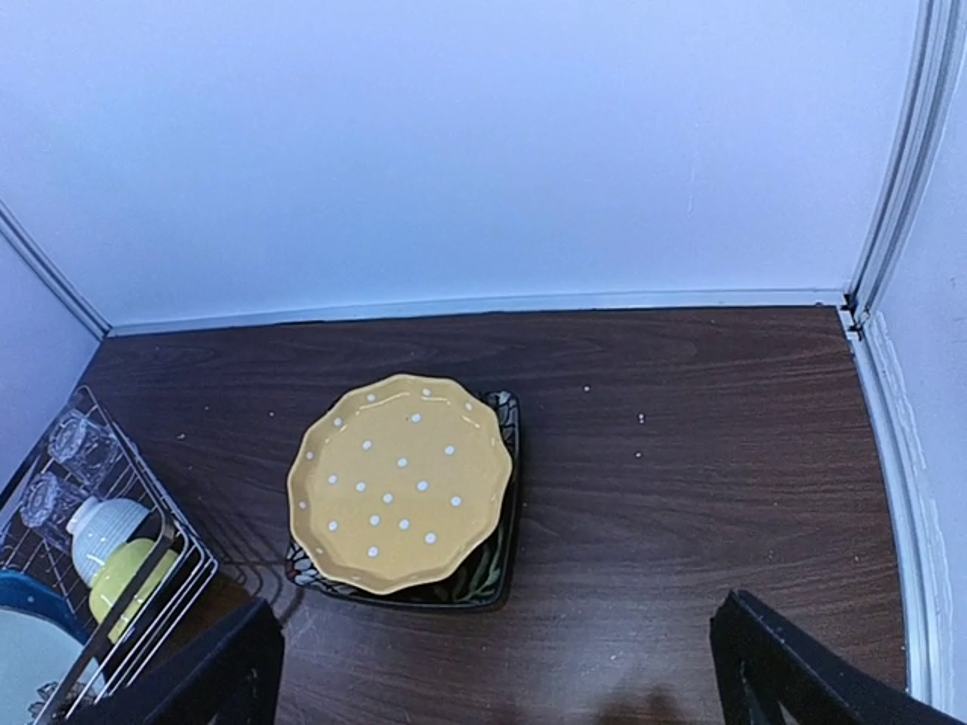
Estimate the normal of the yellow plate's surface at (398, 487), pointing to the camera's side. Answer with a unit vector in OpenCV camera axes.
x=-0.21, y=-0.58, z=-0.79

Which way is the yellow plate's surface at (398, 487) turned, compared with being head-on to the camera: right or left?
left

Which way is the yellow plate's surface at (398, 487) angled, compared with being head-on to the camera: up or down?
up

